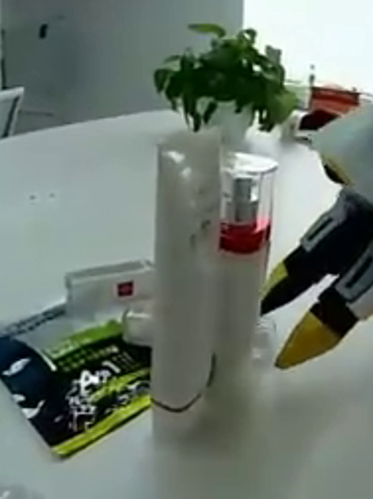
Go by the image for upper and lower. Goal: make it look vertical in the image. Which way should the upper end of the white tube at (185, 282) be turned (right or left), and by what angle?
Turn it 3 deg left
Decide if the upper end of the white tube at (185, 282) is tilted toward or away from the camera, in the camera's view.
Toward the camera
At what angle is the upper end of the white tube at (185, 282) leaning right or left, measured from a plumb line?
1 deg left
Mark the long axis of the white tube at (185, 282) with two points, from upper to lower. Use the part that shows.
(191, 130) and (176, 433)
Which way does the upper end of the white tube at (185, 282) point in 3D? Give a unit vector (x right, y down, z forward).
(0.04, -0.91, -0.41)
